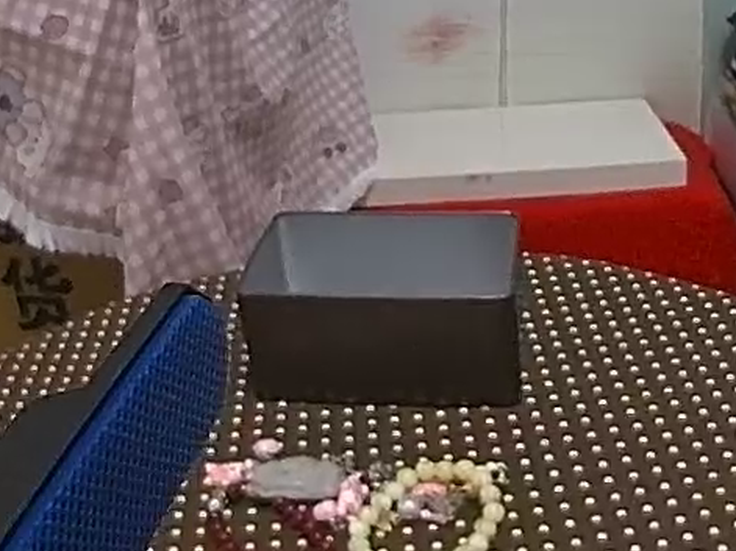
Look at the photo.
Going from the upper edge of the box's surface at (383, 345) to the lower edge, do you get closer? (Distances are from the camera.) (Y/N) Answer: N
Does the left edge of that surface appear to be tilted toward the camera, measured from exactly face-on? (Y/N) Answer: N
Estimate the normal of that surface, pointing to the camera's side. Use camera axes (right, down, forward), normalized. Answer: (-0.17, 0.50, -0.85)
